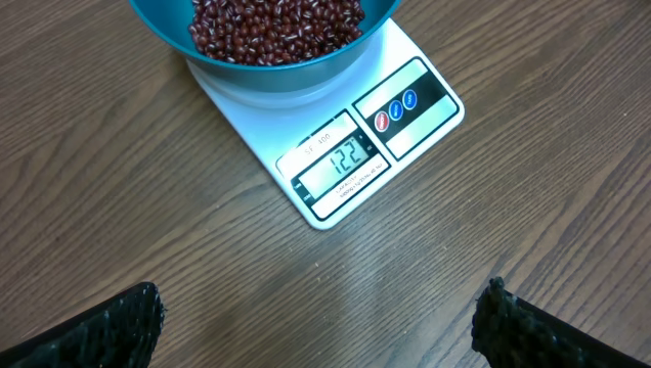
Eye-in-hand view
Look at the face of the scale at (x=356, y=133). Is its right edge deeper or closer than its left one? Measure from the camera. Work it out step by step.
Normal (right, down, forward): (0.09, -0.10, -0.99)
Result: Deeper

